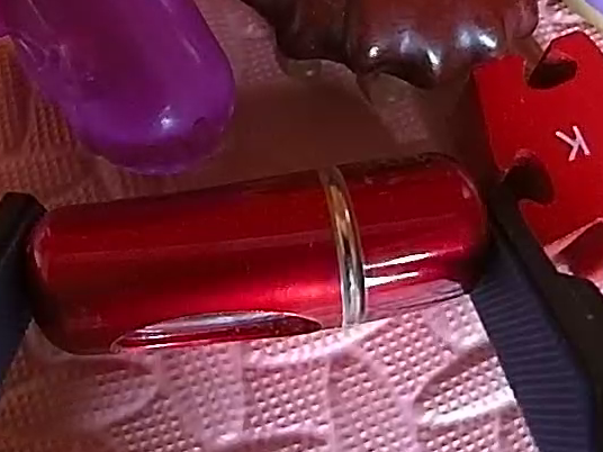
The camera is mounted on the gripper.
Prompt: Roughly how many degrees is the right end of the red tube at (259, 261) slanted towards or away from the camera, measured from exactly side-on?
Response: 3 degrees away

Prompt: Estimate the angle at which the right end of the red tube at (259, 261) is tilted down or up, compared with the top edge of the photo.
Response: 9 degrees up

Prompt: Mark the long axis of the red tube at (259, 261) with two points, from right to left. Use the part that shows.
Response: (485, 217) and (30, 286)

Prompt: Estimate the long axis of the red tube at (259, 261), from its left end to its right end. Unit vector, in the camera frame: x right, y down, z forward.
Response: x=0.98, y=-0.16, z=0.11

